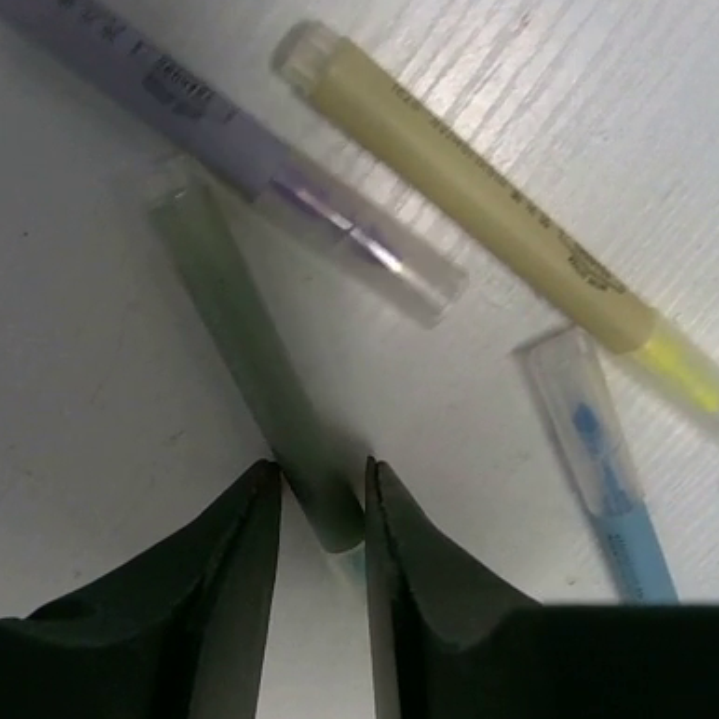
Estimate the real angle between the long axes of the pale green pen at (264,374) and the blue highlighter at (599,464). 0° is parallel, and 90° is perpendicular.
6°.
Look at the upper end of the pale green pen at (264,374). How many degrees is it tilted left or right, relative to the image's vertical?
27° left.
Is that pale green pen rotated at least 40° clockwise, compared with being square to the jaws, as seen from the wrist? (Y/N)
N
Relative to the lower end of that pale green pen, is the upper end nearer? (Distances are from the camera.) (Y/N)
Y
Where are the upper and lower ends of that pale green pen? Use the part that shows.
(172,193) and (354,549)
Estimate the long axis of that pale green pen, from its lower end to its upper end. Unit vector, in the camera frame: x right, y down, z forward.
[-0.38, -0.85, -0.37]
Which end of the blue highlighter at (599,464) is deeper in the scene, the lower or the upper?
The lower end.
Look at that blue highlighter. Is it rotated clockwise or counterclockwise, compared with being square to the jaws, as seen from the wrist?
Counterclockwise.
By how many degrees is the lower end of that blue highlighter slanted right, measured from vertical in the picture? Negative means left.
21
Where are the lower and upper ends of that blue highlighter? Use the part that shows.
(655,606) and (547,332)
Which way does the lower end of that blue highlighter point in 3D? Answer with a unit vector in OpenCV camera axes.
[0.43, 0.86, 0.28]
